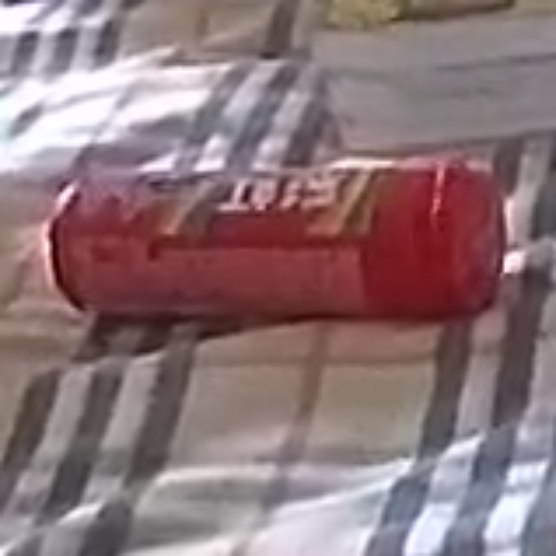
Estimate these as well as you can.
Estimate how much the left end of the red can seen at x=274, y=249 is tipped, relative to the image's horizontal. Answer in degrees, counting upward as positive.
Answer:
-1
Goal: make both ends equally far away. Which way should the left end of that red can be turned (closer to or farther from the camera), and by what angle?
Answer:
Turn it closer to the camera by 21°
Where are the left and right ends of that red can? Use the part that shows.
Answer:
x=44, y=252 and x=507, y=244
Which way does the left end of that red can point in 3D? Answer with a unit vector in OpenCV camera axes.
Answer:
(-0.93, 0.02, 0.36)
